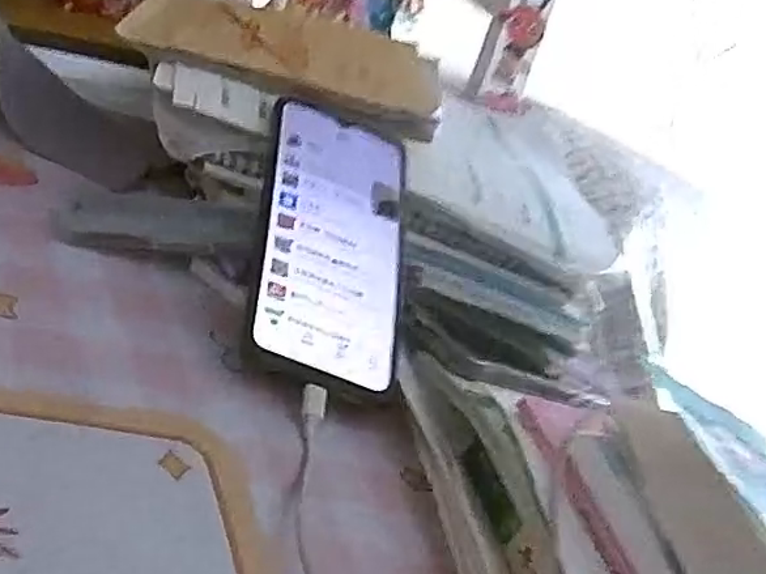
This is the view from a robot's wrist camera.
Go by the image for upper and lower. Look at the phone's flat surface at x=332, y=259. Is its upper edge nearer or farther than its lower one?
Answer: farther
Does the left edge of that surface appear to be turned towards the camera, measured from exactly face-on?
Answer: yes
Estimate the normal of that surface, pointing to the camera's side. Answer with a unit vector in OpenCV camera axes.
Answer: [0.43, -0.50, -0.75]
